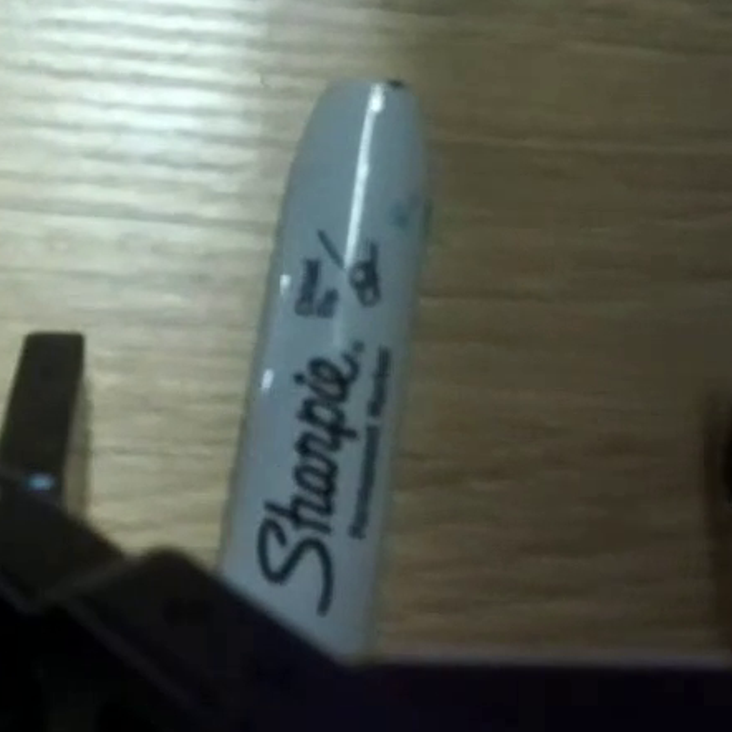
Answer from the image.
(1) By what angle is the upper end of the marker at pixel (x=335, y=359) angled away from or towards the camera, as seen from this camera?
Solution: 4 degrees away
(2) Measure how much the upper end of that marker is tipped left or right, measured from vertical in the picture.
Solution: 10 degrees right
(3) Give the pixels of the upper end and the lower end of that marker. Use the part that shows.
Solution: (x=383, y=81) and (x=285, y=644)
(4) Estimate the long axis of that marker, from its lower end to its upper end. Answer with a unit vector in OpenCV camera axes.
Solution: (0.17, -0.98, 0.06)
